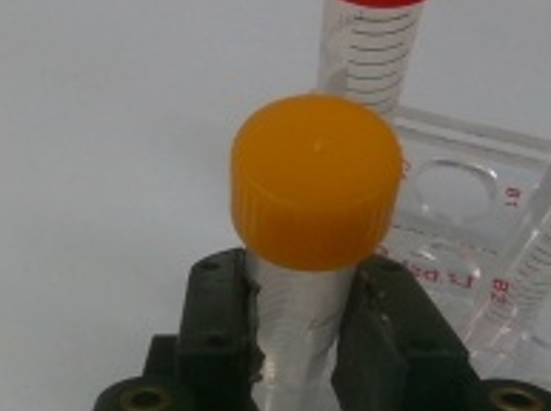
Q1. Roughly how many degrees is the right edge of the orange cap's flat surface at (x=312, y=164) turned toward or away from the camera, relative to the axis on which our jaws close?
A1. toward by 2 degrees

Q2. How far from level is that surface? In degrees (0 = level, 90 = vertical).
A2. 1 degree

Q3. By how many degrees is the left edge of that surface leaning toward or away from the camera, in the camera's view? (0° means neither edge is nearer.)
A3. toward by 5 degrees

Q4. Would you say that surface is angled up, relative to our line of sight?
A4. yes

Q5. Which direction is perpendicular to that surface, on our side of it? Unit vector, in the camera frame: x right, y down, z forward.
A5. [0.03, -0.60, -0.80]

